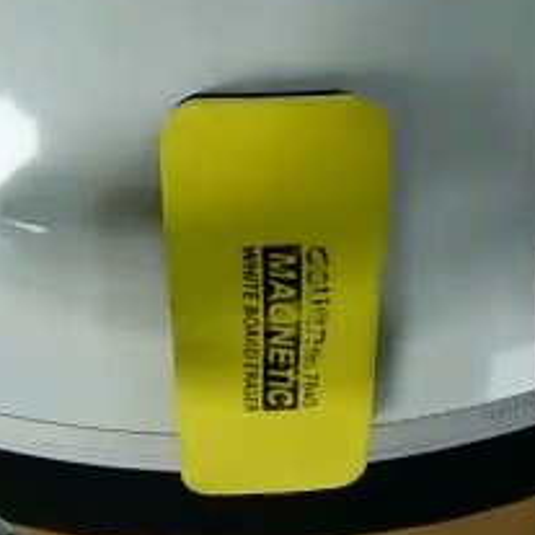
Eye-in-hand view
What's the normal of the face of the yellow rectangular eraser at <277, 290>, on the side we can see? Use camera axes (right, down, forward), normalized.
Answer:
x=0.07, y=0.36, z=-0.93
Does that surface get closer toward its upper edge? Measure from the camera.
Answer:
yes
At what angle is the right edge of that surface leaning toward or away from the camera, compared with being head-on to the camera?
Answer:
5 degrees away
